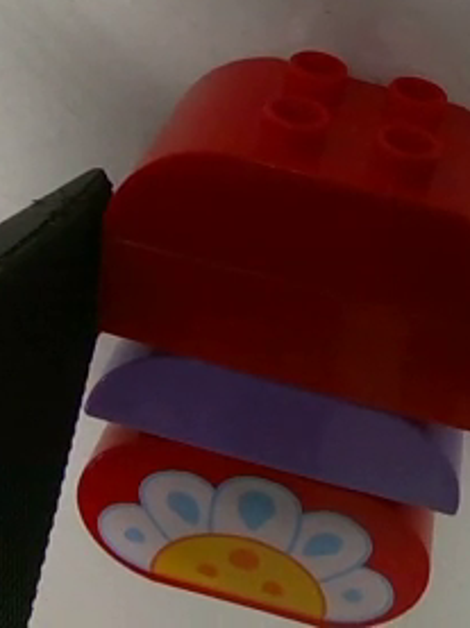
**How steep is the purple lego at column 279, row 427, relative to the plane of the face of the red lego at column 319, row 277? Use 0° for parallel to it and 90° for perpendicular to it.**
4 degrees.

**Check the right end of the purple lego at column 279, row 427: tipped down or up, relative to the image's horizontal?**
Down.

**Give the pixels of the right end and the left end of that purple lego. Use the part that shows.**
column 463, row 479 and column 96, row 374

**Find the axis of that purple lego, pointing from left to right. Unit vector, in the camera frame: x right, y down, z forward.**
(0.95, 0.28, -0.11)

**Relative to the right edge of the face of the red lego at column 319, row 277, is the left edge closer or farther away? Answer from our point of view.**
Farther away.

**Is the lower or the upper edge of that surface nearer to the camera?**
Upper.

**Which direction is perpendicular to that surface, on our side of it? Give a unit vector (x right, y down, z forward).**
(-0.20, 0.63, -0.75)

